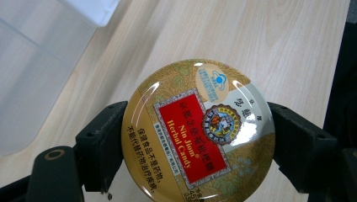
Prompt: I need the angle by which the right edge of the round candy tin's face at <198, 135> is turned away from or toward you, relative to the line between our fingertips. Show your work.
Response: Normal (right, down, forward): [0.00, -0.10, -1.00]
Line between the fingertips: [1.00, 0.00, 0.00]
Result: 0°.

